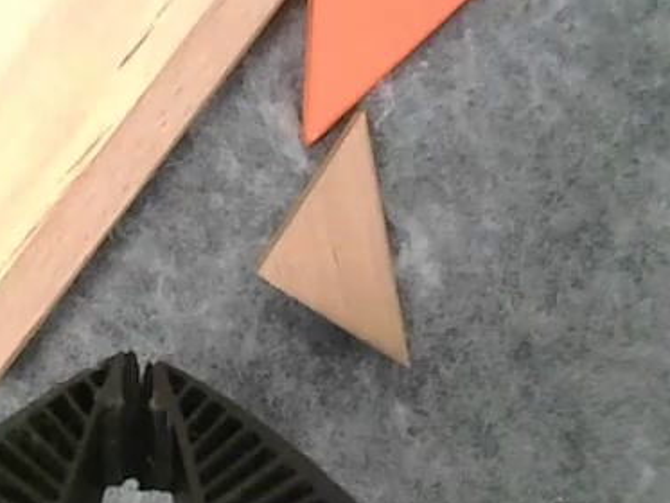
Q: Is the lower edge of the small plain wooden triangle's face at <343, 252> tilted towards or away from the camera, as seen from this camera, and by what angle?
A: 6° away from the camera
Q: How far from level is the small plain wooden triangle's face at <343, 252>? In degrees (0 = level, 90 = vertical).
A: 6°
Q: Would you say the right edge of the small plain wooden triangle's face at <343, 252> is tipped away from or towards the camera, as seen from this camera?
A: Away from the camera
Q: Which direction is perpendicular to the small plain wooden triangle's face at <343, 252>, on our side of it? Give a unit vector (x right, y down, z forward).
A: (0.21, 0.10, -0.97)
